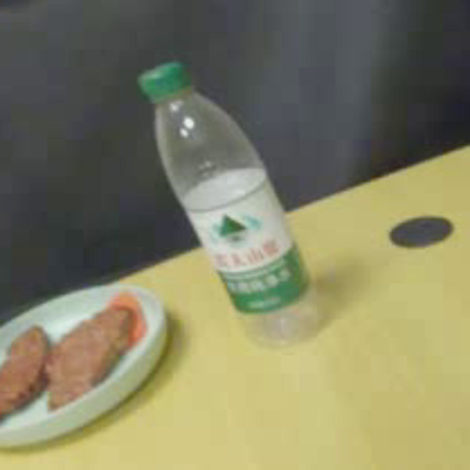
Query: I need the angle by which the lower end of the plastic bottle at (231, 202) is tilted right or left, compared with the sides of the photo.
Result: 26° right
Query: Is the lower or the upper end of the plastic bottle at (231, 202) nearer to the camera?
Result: The upper end
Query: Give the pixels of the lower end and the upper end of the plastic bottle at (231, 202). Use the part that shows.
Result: (293, 342) and (157, 67)
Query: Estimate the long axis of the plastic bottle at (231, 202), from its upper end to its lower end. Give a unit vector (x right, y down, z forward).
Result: [0.36, 0.91, 0.19]
